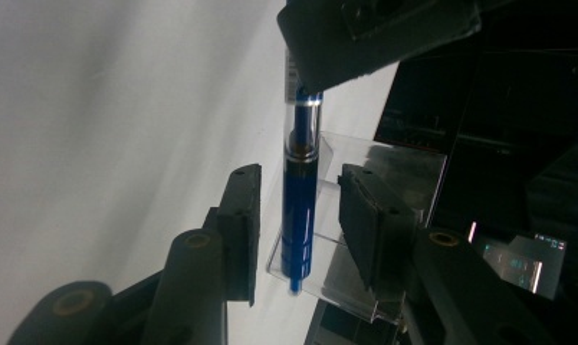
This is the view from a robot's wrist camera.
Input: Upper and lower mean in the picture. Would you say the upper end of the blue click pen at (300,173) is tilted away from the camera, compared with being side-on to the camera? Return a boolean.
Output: false
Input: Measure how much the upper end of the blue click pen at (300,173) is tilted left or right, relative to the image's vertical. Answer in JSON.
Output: {"direction": "right", "degrees": 3}
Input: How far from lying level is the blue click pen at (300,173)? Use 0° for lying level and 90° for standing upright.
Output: 3 degrees
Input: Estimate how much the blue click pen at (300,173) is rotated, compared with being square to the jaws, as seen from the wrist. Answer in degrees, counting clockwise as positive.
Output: 1
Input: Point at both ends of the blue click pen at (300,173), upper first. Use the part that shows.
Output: (307,54) and (294,293)
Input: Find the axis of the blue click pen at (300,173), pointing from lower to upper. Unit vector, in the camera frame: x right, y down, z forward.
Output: x=0.04, y=-0.94, z=-0.34
